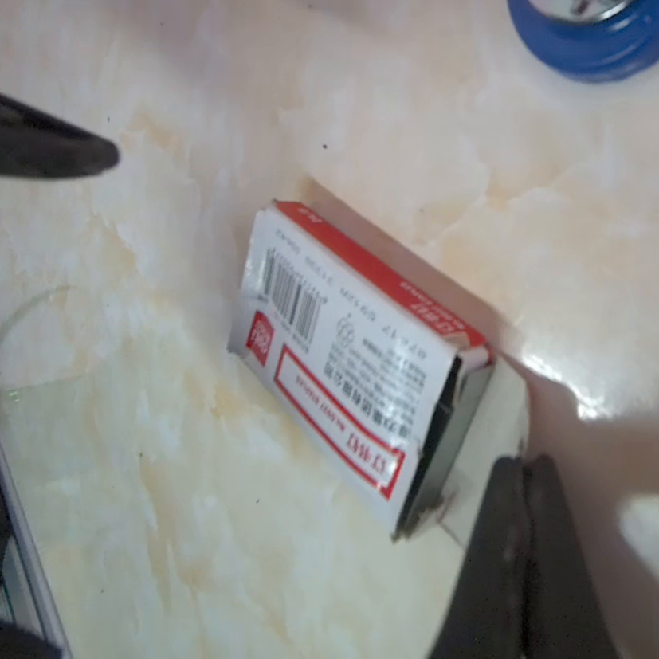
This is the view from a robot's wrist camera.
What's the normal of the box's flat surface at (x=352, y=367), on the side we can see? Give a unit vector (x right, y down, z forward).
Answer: x=-0.80, y=0.15, z=-0.58
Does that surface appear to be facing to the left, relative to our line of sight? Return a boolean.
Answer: True
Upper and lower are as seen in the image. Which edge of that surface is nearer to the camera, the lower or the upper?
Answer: The upper edge
